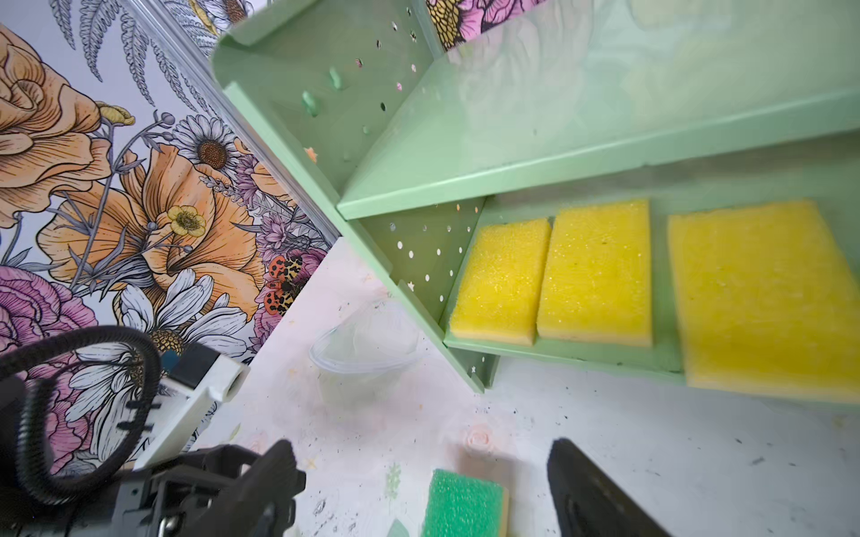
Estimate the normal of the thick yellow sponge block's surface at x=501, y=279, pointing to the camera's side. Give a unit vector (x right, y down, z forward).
(-0.45, -0.60, -0.67)
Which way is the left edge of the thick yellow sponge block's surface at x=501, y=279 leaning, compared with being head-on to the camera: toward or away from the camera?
away from the camera
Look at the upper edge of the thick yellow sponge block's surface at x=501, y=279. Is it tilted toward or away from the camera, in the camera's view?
away from the camera
